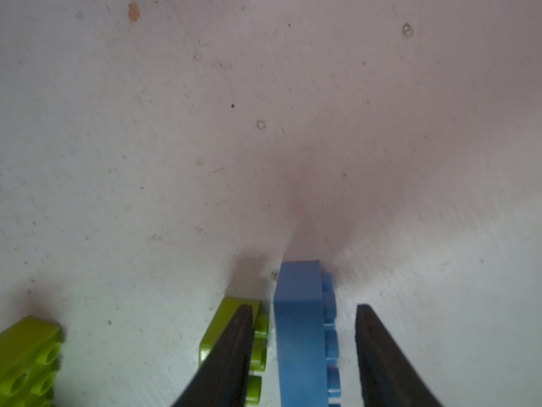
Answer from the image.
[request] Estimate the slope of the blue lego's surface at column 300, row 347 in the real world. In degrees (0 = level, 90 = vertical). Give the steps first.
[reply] Normal (right, down, forward): x=-0.12, y=0.16, z=-0.98
Up: x=-0.15, y=0.22, z=-0.96
Result: 4°.
